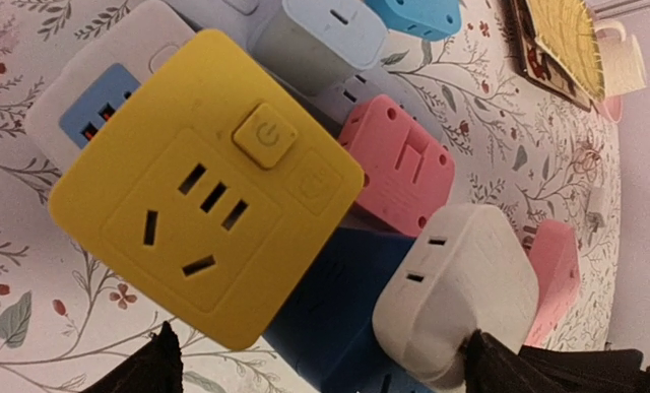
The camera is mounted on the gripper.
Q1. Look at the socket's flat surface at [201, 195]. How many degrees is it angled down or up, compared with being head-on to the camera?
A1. 1 degree down

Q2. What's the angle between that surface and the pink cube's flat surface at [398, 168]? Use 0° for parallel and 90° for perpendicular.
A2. 5 degrees

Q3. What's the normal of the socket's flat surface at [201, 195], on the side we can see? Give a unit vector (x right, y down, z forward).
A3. [0.46, 0.01, -0.89]

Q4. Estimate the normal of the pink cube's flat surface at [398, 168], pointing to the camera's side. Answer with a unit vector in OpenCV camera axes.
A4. [0.52, -0.05, -0.85]

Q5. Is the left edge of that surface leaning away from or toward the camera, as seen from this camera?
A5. toward

